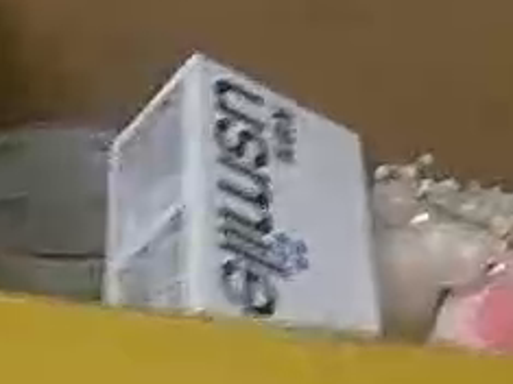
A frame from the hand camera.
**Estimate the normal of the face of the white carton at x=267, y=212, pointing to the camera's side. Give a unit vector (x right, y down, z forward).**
[0.55, -0.60, -0.57]

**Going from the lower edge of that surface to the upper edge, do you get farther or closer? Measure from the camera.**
Farther

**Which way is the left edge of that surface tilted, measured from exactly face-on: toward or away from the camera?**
Toward the camera

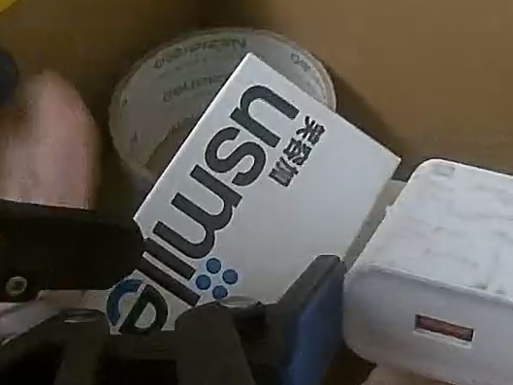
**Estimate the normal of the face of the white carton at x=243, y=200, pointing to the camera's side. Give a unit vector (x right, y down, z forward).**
[0.12, -0.19, -0.98]

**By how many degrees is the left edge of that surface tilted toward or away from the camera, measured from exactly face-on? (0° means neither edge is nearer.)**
6° toward the camera

